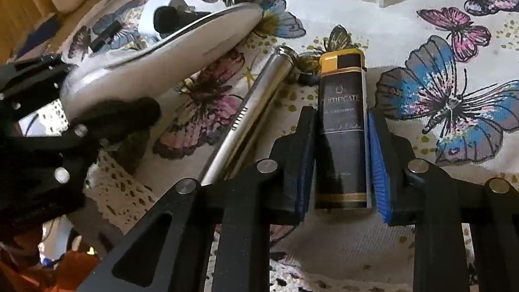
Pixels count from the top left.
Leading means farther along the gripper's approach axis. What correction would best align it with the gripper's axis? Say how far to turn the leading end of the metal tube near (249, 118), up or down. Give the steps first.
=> Ends: upper (290, 48); lower (211, 189)
Axis, lower to upper (right, down, forward): [0.45, -0.86, 0.24]
Fingers: [0.27, -0.57, 0.78]
Result: turn it 33° down
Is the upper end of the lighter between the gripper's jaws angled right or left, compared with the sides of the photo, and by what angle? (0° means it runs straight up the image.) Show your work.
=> Ends: upper (340, 49); lower (342, 209)
Result: 1° left
